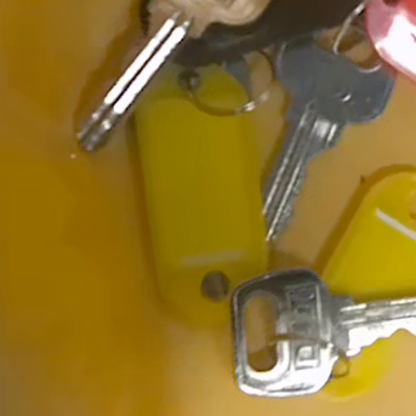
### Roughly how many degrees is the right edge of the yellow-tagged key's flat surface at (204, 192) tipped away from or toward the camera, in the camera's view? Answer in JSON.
{"direction": "away", "degrees": 2}

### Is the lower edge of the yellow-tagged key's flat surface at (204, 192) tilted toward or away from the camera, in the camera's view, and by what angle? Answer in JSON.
{"direction": "away", "degrees": 2}

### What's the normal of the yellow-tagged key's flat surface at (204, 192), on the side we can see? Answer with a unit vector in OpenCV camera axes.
[0.03, 0.06, -1.00]

